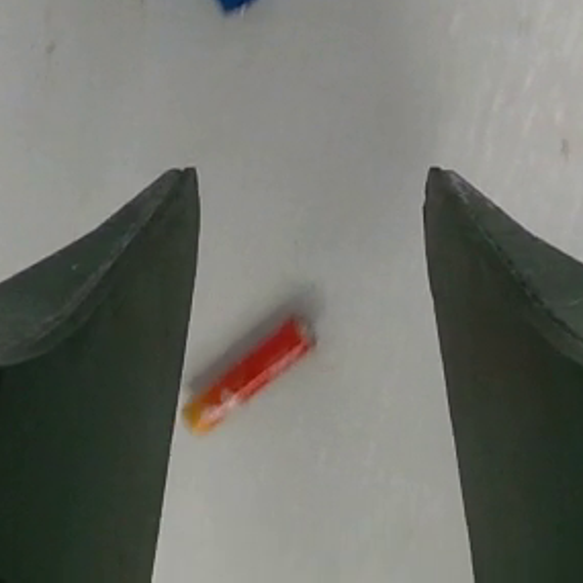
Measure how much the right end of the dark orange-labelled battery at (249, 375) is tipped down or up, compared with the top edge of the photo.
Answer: 39 deg up.
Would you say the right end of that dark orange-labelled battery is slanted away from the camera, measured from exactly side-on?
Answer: No.
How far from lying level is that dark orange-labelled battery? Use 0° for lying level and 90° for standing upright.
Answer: 2 deg.
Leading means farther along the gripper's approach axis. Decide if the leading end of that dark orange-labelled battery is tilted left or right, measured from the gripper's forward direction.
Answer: Right.
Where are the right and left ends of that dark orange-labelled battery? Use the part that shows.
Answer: (309, 327) and (187, 426)
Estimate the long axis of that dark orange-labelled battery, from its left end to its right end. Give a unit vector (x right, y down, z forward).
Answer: (0.73, -0.59, -0.33)
